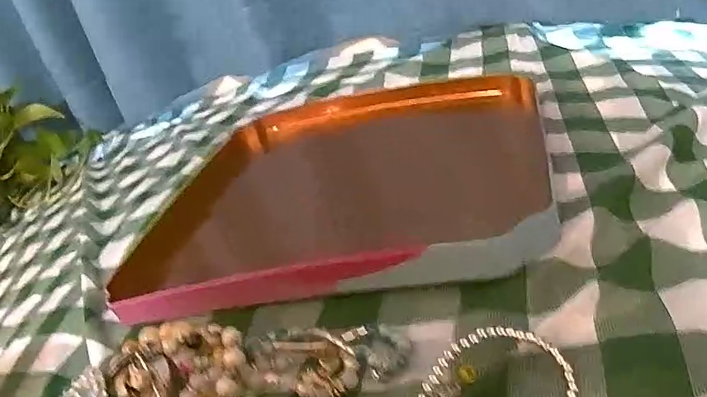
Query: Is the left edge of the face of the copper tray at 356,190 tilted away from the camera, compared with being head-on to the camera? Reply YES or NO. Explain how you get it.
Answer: Normal (right, down, forward): [-0.29, -0.85, -0.44]
Result: YES
